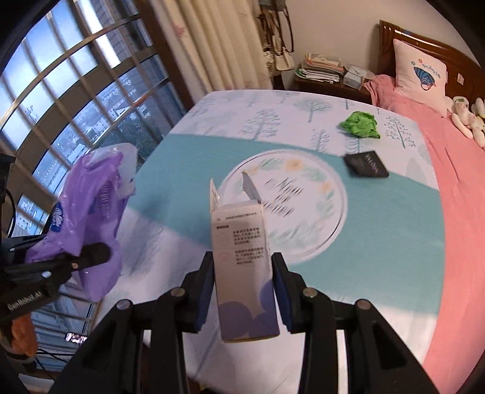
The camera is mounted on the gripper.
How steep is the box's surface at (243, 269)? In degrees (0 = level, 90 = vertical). 10 deg
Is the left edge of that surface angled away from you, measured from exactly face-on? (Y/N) Y
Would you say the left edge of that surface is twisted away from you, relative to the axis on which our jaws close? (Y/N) Y
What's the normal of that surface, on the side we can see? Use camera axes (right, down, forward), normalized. [-0.15, -0.41, -0.90]
